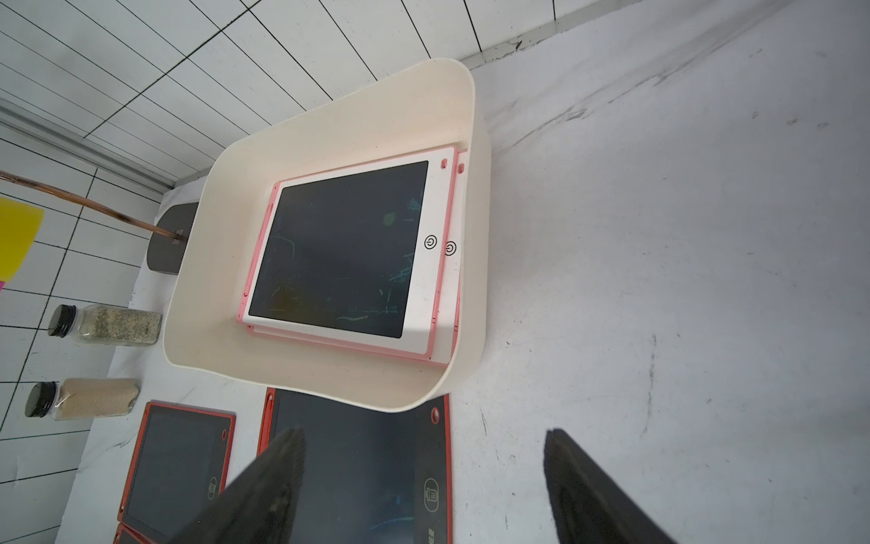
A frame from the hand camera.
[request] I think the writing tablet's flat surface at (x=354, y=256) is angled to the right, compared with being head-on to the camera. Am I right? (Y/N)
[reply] N
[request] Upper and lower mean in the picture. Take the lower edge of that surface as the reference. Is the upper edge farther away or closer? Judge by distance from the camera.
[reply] farther away
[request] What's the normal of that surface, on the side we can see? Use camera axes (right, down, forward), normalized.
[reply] (-0.45, -0.28, -0.85)
